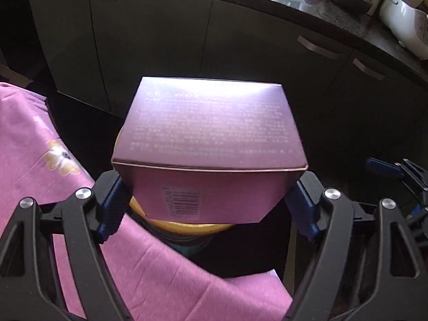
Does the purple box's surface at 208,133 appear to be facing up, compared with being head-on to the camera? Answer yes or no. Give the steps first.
Normal (right, down, forward): x=0.09, y=-0.51, z=-0.86
Result: yes
